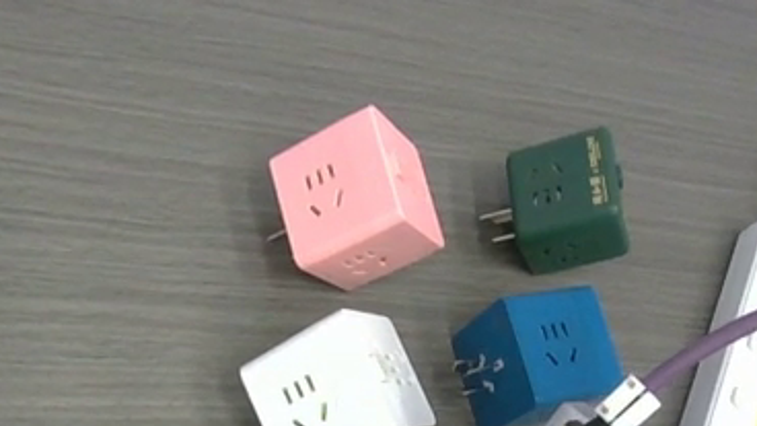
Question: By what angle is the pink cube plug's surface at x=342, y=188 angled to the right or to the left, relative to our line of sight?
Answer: 25 deg left

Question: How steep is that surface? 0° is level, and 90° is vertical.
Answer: 45 deg

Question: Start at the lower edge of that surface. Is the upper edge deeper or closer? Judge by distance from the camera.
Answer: Deeper

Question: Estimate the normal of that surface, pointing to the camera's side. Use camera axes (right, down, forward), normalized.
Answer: [-0.37, -0.29, -0.88]

